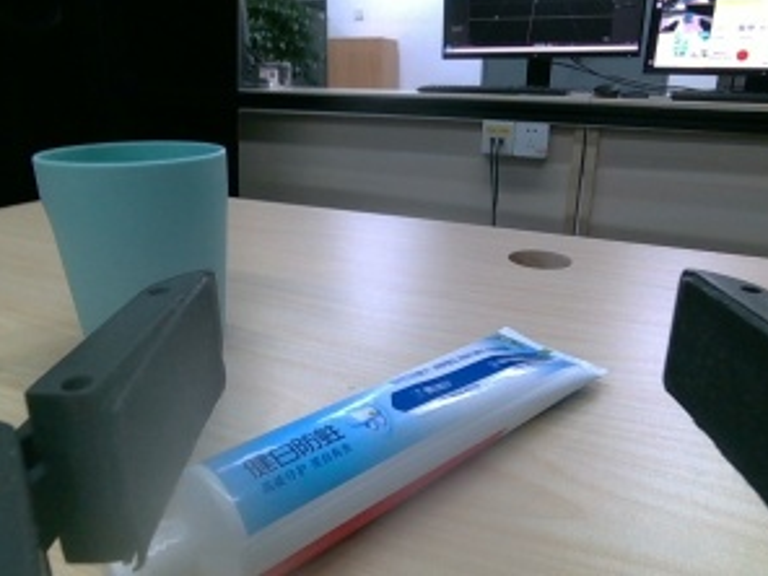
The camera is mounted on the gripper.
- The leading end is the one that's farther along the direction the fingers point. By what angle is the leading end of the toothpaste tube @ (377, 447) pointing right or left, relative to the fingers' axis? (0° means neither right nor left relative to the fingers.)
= right by 44°
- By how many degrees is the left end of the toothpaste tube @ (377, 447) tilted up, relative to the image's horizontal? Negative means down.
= -27
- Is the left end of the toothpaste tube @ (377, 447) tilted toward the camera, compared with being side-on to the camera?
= yes
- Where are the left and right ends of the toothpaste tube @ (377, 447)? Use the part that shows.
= (138, 570) and (585, 338)
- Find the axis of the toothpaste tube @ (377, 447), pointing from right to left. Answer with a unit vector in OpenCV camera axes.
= x=-0.70, y=0.17, z=-0.69
